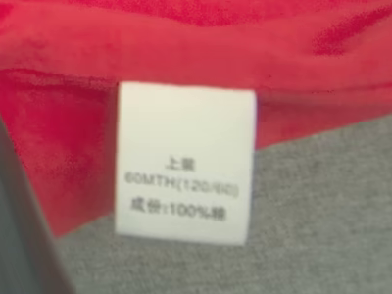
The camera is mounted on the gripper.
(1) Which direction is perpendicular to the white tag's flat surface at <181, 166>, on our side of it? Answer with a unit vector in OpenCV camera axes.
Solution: (0.19, 0.06, -0.98)
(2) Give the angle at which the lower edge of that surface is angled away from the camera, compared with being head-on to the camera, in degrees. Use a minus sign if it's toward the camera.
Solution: 5
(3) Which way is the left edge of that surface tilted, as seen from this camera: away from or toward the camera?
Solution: Toward the camera.
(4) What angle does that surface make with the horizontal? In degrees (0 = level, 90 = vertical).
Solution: 2°.
